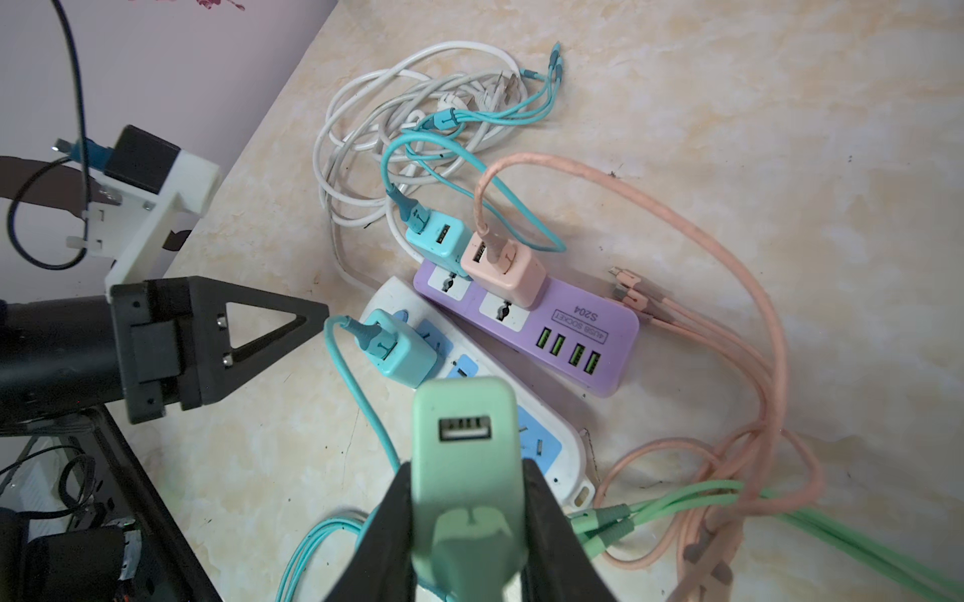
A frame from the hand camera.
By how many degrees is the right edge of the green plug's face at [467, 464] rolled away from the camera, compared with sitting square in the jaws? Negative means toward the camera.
1
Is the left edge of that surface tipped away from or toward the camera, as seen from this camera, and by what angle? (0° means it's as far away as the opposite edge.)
Toward the camera by 1 degree
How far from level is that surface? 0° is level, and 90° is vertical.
25 degrees
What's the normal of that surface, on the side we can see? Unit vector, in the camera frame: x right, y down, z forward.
x=0.06, y=-0.24, z=-0.97
